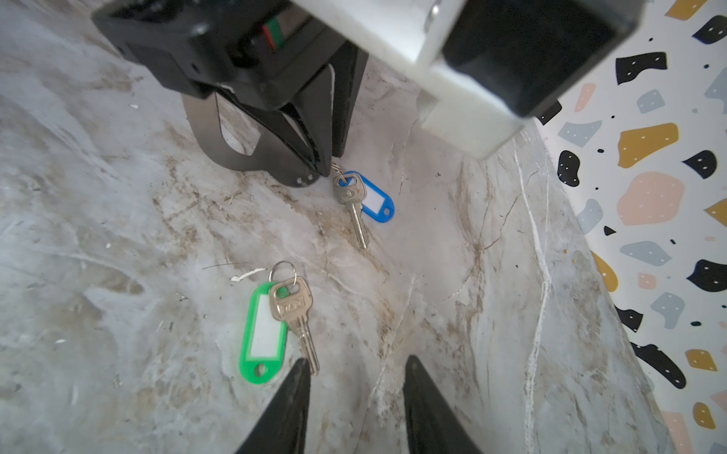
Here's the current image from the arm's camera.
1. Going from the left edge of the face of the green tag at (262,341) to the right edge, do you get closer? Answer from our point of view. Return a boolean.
false
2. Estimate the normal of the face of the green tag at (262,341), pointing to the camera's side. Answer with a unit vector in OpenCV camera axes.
(0.52, -0.27, -0.81)
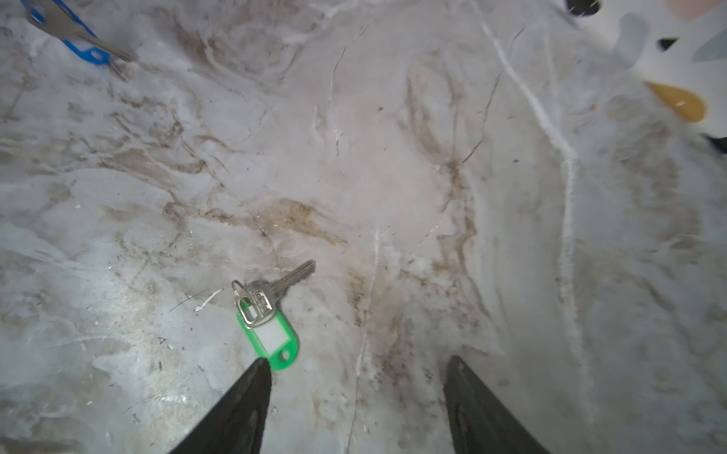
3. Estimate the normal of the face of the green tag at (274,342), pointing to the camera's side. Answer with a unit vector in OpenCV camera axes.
(0.14, -0.27, -0.95)
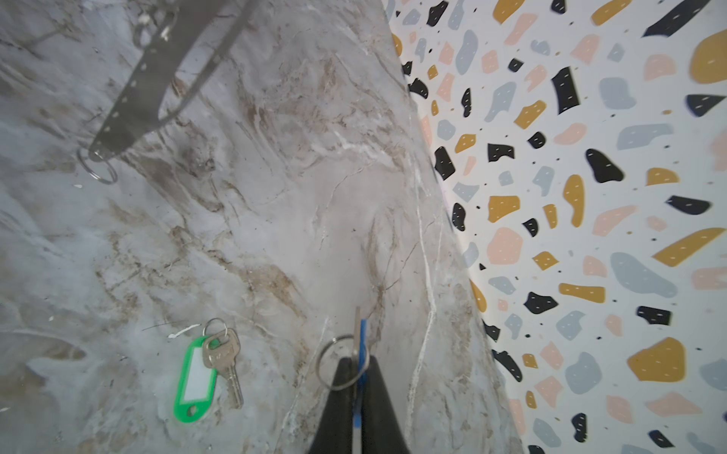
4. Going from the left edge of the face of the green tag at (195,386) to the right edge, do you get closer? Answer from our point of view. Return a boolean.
false
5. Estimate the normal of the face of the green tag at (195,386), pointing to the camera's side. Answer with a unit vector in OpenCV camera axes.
(0.65, -0.27, -0.71)
